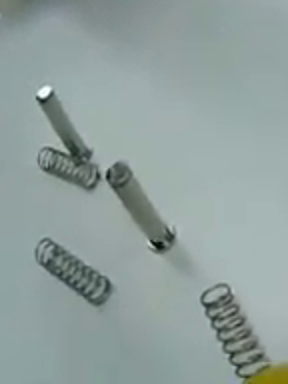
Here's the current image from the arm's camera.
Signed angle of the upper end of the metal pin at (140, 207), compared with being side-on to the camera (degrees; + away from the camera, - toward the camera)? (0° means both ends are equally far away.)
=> -51
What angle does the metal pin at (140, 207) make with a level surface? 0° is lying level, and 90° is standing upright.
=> 89 degrees
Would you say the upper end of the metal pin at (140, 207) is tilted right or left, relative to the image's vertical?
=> left
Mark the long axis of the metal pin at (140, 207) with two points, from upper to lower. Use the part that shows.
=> (113, 164) and (169, 248)
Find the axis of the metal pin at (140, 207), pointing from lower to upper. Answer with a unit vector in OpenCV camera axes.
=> x=-0.36, y=-0.56, z=-0.75
